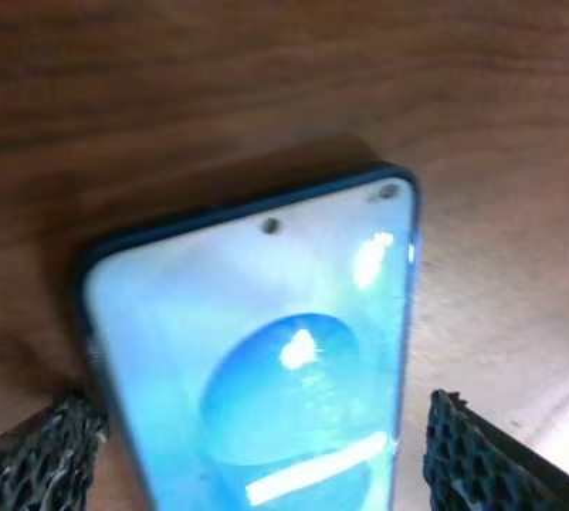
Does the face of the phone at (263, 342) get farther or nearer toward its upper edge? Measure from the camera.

nearer

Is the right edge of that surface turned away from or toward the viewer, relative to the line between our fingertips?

away from the viewer

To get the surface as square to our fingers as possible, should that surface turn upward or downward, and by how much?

0 deg

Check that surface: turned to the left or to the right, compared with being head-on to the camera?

to the right

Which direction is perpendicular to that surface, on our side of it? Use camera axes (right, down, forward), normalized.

(0.49, 0.40, -0.78)

